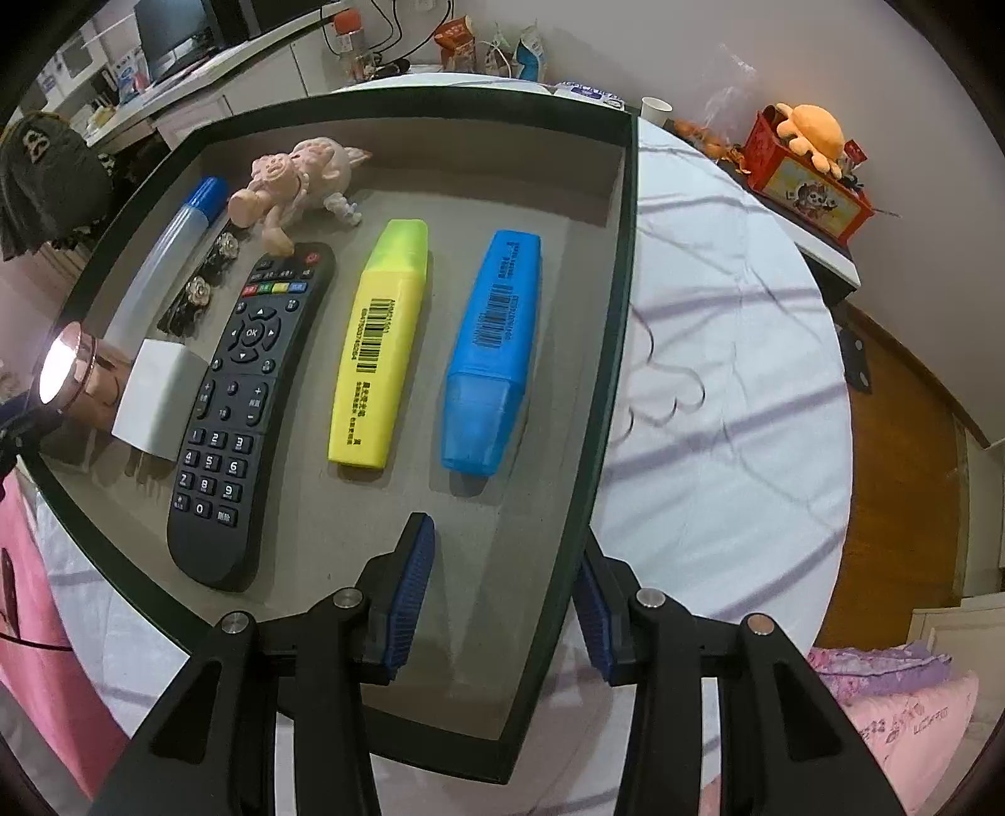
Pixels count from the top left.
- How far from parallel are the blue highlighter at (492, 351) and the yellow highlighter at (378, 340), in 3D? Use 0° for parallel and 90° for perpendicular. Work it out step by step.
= Ends: upper (520, 231); lower (466, 473)
Axis, lower to upper (right, down, forward): [0.18, -0.92, 0.35]
Other ends: upper (412, 217); lower (354, 465)
Other axis, lower to upper: [0.11, -0.96, 0.26]
Result: 7°.
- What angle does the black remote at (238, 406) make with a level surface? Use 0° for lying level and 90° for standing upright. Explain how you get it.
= Ends: lower (208, 586); upper (304, 235)
Axis, upper to lower (right, down, forward): [-0.09, 0.93, -0.35]
Up: [0.01, -0.33, -0.94]
Result: 1°.
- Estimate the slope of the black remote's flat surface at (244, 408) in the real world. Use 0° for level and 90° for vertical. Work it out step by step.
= Normal (right, down, forward): [0.08, -0.34, -0.94]
Up: [0.01, -0.33, -0.94]
Result: 4°.
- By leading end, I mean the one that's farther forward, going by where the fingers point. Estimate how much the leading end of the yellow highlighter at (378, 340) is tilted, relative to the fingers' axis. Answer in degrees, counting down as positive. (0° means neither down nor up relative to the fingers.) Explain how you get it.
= Ends: upper (412, 217); lower (354, 465)
Axis, lower to upper (right, down, forward): [0.11, -0.96, 0.26]
Fingers: [-0.02, -0.20, 0.98]
Result: -64
